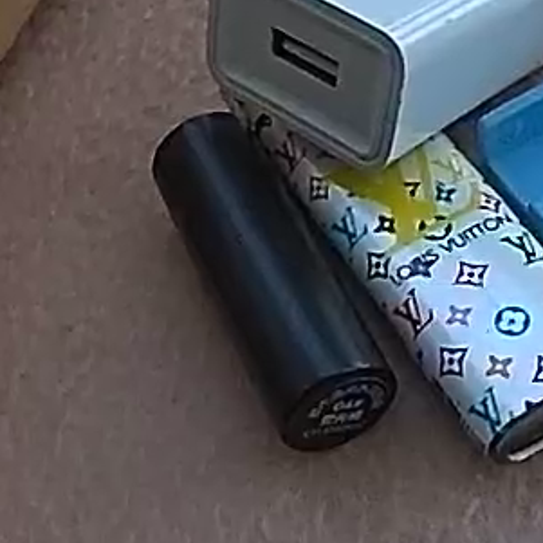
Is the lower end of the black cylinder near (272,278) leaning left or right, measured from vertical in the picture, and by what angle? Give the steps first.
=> Ends: lower (363,434); upper (184,120)
Result: right by 30°
